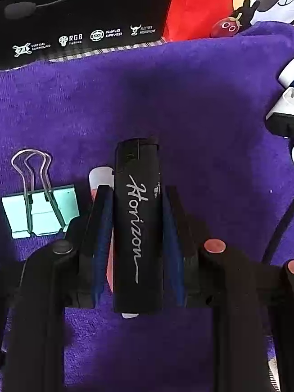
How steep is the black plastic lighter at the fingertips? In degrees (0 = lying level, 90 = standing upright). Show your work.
Ends: upper column 138, row 138; lower column 137, row 313
Axis, lower to upper (right, down, forward): (0.00, -0.98, 0.19)
Up: (0.18, -0.29, -0.94)
Result: 6°
